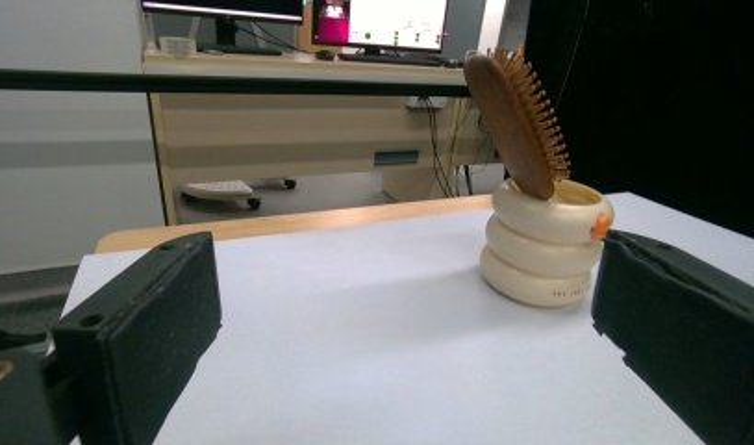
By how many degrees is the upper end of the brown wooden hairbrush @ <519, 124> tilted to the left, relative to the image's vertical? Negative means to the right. 25
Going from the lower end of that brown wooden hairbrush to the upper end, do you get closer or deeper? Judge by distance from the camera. closer
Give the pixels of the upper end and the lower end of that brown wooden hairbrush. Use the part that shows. <484, 50> and <553, 196>
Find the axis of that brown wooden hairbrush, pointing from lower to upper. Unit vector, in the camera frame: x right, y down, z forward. [-0.51, -0.81, -0.29]
